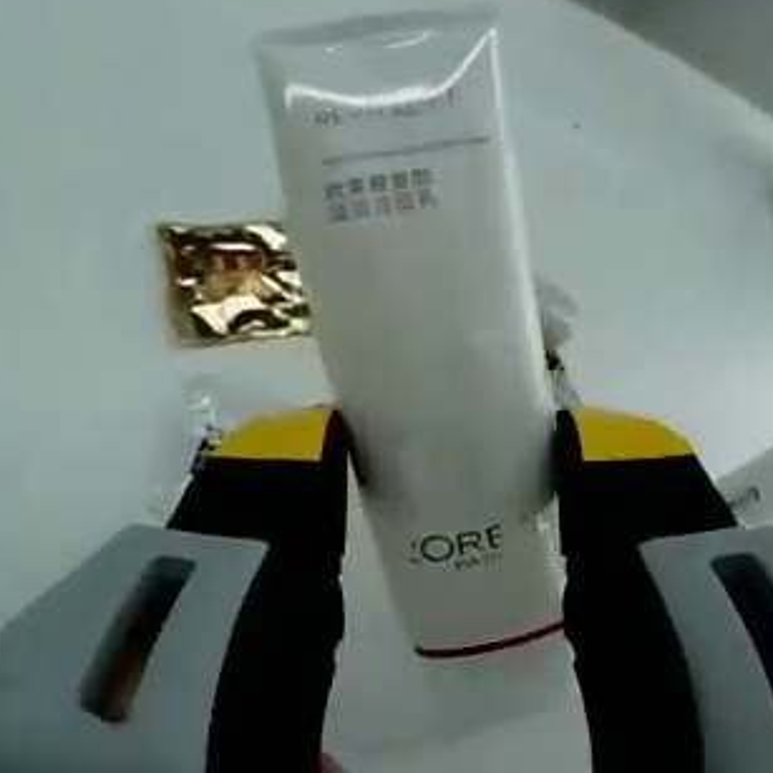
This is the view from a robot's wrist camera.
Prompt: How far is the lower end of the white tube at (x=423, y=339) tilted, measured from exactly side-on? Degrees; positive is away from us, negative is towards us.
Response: 24

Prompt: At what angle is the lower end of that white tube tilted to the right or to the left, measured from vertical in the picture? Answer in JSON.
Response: {"direction": "right", "degrees": 10}

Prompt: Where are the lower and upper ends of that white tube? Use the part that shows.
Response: (x=482, y=653) and (x=373, y=16)

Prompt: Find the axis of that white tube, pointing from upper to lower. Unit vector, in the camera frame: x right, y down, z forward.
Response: (0.17, 0.92, 0.35)

